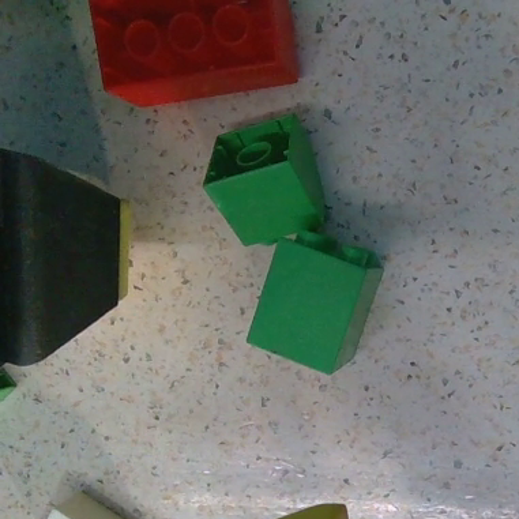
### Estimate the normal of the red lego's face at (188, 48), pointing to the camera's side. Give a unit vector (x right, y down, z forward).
[-0.39, -0.08, -0.92]

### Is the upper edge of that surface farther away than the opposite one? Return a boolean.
true

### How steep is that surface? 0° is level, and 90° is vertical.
5°

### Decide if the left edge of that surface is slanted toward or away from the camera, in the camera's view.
away from the camera

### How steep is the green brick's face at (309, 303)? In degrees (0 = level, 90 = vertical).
1°

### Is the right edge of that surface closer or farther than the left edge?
closer

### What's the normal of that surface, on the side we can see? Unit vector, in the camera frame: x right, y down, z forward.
[-0.38, 0.01, -0.92]

